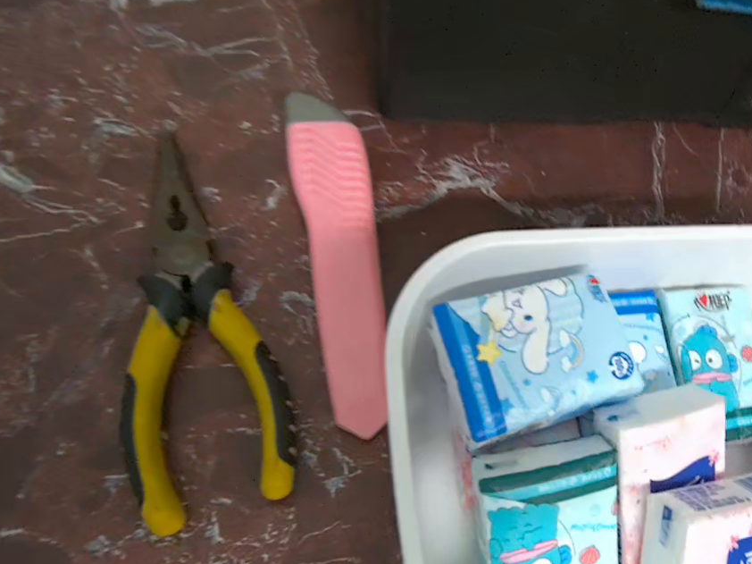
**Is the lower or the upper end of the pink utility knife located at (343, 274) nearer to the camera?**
lower

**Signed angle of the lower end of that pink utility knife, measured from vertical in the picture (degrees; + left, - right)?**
-8

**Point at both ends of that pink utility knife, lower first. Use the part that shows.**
(366, 439) and (319, 94)

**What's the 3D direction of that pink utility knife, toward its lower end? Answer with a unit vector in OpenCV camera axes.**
x=0.12, y=0.92, z=-0.37

